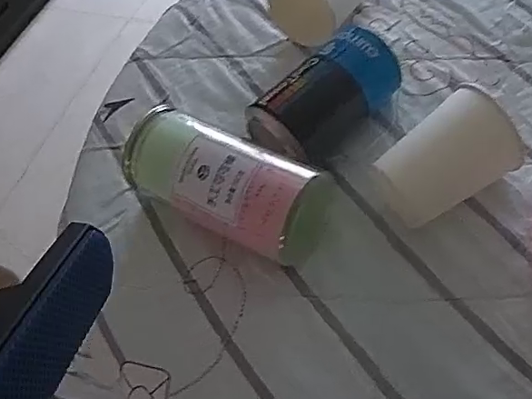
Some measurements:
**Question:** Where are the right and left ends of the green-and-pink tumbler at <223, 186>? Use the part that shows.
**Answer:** <321, 232> and <127, 138>

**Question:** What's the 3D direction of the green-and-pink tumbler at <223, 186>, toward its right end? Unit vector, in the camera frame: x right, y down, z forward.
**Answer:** x=0.84, y=0.39, z=-0.37

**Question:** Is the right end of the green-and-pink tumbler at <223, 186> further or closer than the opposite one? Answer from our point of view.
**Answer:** Closer.

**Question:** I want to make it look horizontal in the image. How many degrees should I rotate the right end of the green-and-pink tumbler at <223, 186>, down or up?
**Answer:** Turn it up by 26°.

